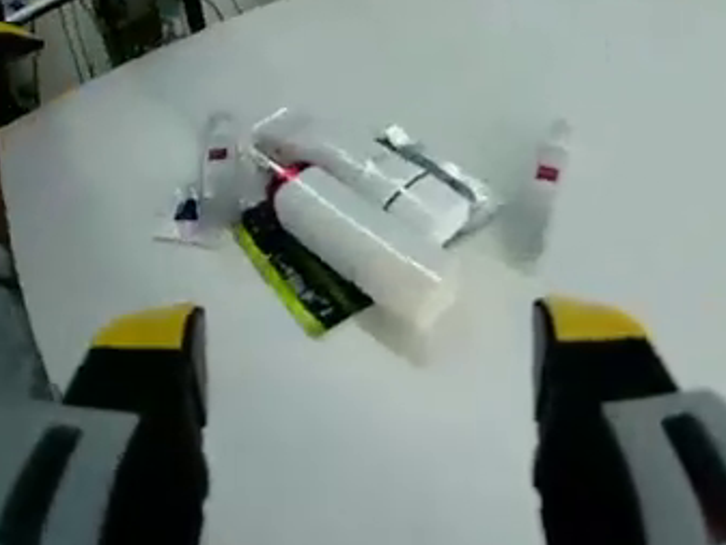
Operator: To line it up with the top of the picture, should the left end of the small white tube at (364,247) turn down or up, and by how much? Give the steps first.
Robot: Ends: left (282,183); right (448,306)
Result: turn it down by 37 deg
